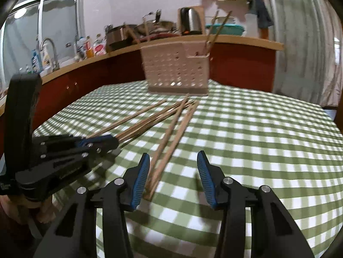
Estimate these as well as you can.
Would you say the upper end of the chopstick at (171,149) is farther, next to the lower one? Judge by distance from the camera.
yes

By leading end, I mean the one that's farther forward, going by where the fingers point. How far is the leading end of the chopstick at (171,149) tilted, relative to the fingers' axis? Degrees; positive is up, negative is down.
21

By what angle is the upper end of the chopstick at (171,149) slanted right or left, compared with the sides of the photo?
28 deg right

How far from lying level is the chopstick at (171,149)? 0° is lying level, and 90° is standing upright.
0 deg

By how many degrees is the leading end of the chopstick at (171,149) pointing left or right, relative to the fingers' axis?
22 deg right

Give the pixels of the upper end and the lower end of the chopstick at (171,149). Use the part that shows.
(196,99) and (144,198)

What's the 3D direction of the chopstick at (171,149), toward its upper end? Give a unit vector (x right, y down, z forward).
[0.35, -0.58, 0.74]

